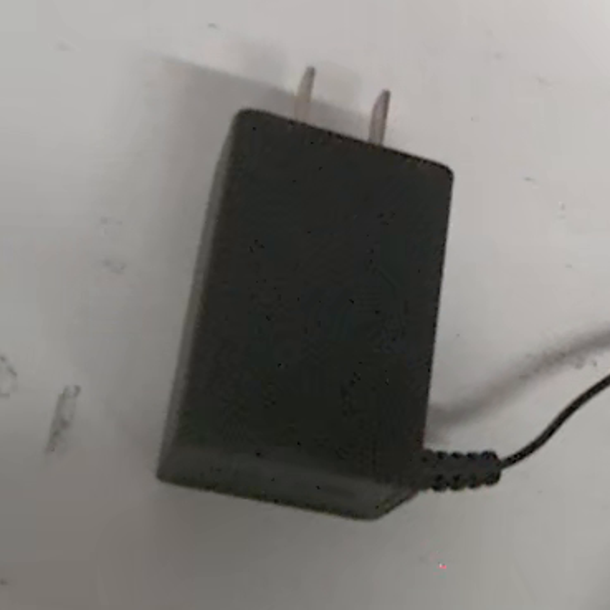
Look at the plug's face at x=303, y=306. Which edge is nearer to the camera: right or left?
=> Left
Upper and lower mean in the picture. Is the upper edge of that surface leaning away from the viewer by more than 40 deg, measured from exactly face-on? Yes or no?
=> No
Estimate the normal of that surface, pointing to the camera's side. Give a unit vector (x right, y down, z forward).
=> (0.22, -0.31, -0.93)
